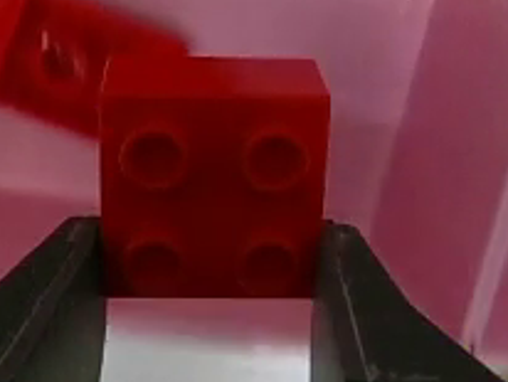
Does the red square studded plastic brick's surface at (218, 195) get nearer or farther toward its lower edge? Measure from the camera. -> Farther.
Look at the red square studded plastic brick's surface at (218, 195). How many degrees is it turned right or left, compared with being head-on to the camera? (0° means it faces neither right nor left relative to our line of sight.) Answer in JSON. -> {"direction": "right", "degrees": 1}
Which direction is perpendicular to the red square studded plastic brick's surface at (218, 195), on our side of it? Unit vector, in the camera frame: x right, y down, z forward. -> [0.04, 0.38, -0.92]
